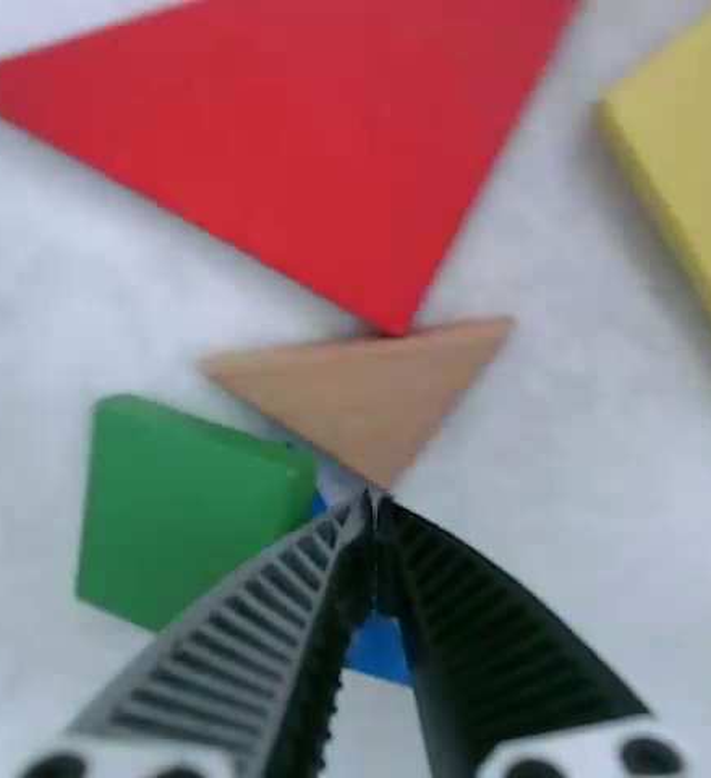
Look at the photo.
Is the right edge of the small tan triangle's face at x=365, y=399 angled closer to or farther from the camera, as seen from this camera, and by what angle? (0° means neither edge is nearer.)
Closer to the camera by 6°.
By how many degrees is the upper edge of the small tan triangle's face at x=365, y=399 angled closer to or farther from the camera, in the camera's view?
Closer to the camera by 16°.
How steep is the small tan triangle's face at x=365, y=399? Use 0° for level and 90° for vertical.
2°.
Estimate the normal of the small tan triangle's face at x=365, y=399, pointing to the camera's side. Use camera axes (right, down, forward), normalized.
[-0.11, 0.26, -0.96]
